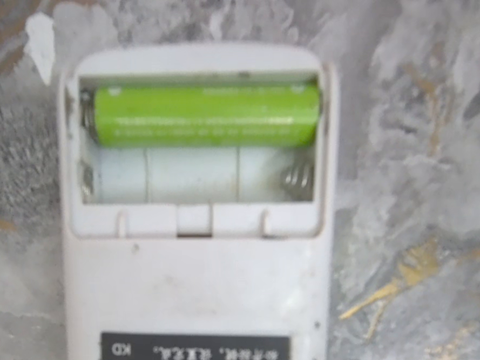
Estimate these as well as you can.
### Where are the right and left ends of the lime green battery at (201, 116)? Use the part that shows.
(319, 115) and (84, 118)

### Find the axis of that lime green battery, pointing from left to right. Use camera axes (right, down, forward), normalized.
(1.00, 0.03, 0.03)

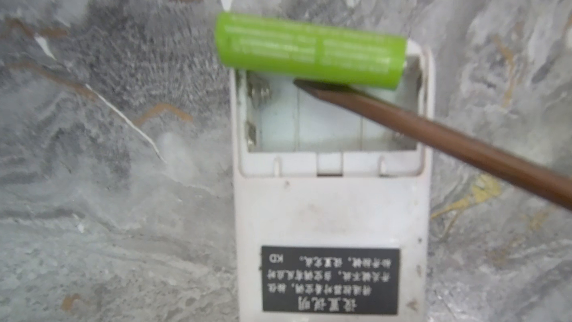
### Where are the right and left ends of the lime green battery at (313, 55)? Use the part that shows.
(403, 72) and (214, 36)

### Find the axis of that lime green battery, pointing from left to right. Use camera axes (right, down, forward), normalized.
(0.98, 0.13, -0.16)

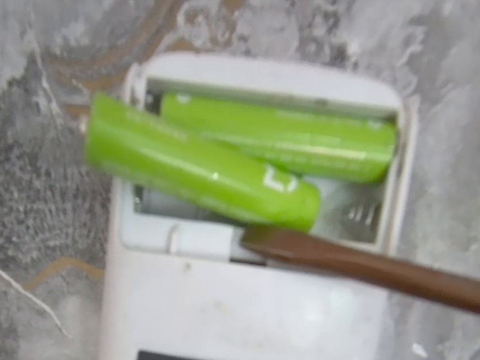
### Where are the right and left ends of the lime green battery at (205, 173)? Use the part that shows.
(317, 215) and (86, 128)

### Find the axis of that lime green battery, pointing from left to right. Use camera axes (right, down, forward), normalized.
(0.91, 0.31, 0.27)

